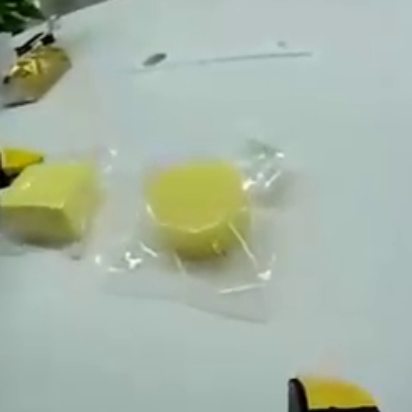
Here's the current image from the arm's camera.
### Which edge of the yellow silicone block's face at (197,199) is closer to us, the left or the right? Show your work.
Normal (right, down, forward): [-0.25, -0.53, -0.81]
Result: Right.

